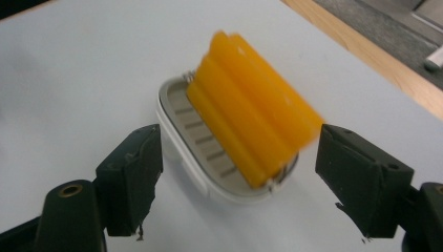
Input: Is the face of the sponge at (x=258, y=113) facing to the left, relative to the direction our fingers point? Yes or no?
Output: yes
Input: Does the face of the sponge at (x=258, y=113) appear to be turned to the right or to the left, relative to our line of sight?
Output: to the left
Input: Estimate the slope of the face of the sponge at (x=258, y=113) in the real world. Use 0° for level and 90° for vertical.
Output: 38°
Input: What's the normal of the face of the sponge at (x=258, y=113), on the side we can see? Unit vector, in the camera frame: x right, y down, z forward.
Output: x=-0.49, y=0.01, z=-0.87
